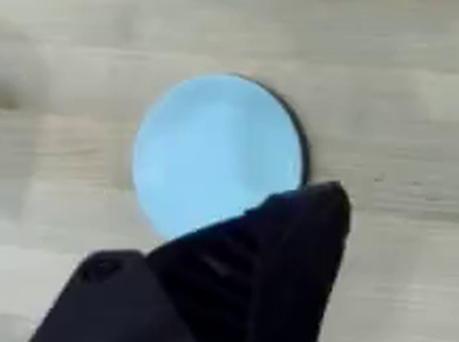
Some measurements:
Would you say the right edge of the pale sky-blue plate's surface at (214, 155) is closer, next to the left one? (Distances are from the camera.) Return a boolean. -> true
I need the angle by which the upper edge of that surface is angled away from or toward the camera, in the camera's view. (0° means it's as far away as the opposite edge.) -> 1° toward
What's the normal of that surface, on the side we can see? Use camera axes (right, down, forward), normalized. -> (-0.50, 0.03, -0.87)
